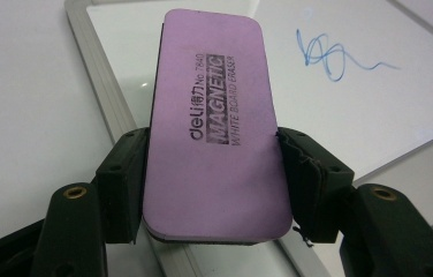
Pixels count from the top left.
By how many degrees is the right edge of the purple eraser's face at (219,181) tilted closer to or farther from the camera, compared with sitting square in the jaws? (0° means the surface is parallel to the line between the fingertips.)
Farther by 5°.
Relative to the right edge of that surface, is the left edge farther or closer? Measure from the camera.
Closer.
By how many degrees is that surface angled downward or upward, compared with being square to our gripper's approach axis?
Up by 32°.
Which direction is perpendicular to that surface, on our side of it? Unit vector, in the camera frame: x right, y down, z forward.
x=0.19, y=-0.24, z=-0.95
